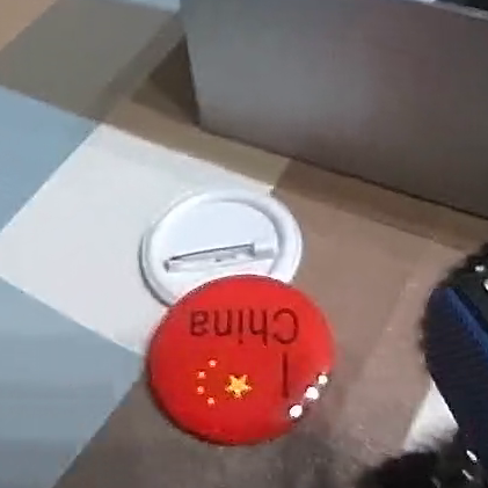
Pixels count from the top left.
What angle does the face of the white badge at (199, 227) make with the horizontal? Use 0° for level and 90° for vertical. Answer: 4 degrees
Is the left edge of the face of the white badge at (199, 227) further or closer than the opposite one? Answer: further
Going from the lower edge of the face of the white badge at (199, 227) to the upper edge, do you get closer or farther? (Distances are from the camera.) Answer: farther
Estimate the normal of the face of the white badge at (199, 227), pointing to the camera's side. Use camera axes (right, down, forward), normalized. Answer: (-0.10, -0.64, -0.76)
